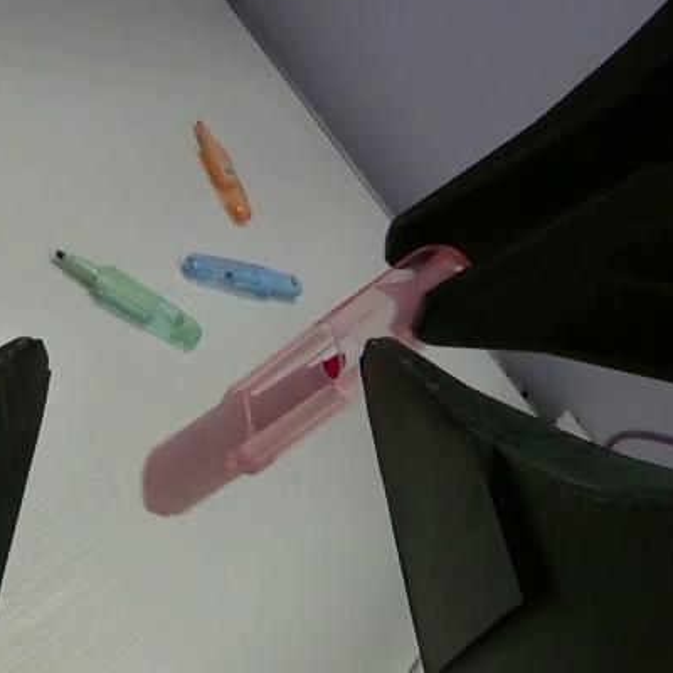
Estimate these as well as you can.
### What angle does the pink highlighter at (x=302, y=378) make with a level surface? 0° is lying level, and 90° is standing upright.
81°

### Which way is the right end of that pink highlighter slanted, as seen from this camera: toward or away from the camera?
toward

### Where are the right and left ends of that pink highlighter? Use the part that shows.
(x=452, y=244) and (x=150, y=513)

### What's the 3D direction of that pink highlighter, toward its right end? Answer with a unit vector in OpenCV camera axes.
(0.65, -0.59, -0.47)

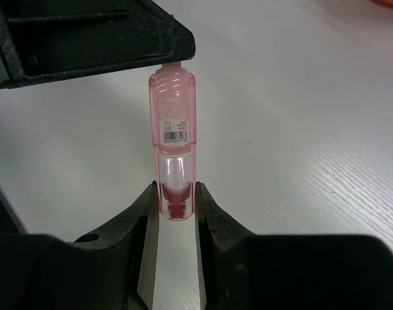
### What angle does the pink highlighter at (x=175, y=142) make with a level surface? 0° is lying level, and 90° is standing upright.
12°

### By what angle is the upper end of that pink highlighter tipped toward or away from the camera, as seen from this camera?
away by 4°

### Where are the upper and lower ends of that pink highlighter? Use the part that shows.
(x=173, y=62) and (x=177, y=220)

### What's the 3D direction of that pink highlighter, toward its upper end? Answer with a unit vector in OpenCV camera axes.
(-0.03, -1.00, 0.02)

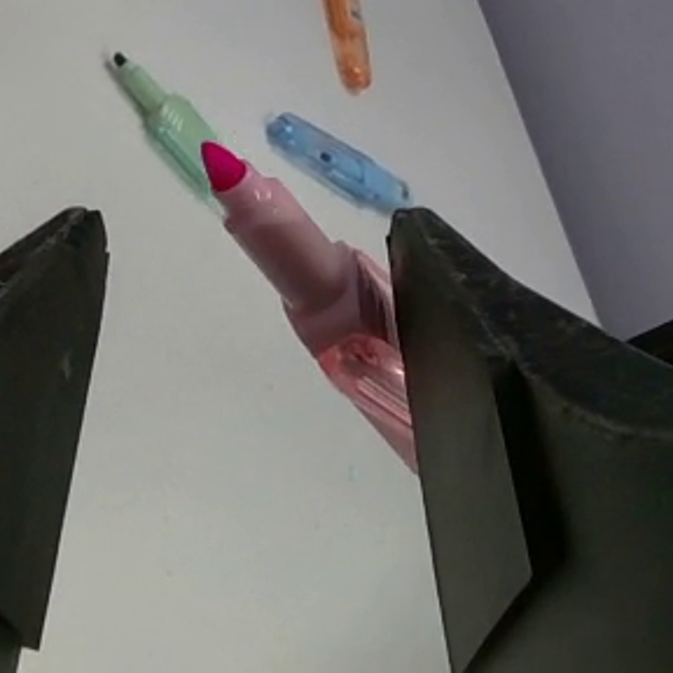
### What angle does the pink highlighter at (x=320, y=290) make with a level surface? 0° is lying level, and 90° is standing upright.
9°

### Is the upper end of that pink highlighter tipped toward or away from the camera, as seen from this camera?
toward

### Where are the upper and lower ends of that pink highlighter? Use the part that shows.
(x=213, y=137) and (x=434, y=453)

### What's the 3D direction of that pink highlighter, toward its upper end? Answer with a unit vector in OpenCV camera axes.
(-0.47, -0.64, -0.61)

